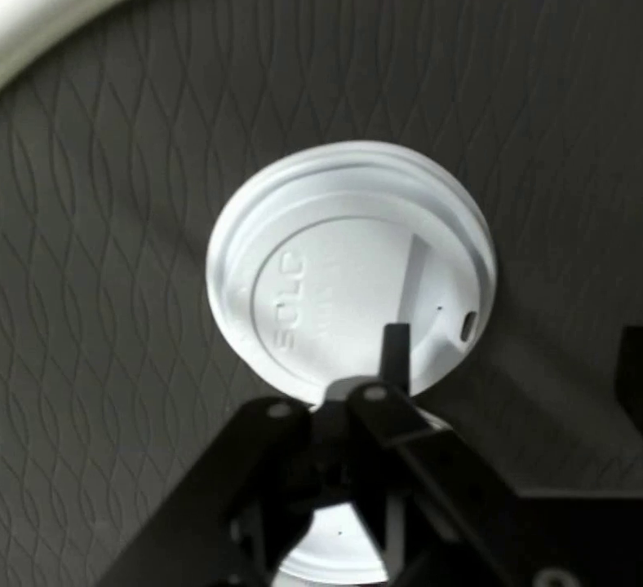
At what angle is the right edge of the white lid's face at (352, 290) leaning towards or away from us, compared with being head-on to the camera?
2 deg towards us

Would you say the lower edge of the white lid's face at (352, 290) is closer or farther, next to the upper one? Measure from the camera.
Farther

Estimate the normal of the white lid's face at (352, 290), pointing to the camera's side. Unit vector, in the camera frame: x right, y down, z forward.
[-0.08, 0.48, -0.87]

